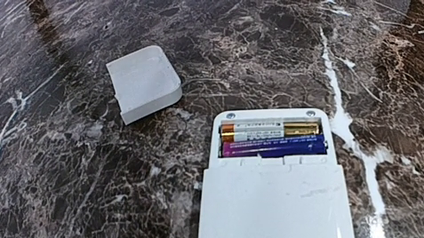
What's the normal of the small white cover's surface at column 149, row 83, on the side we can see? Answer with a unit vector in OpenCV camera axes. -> [-0.27, -0.62, -0.74]
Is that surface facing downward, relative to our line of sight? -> No.
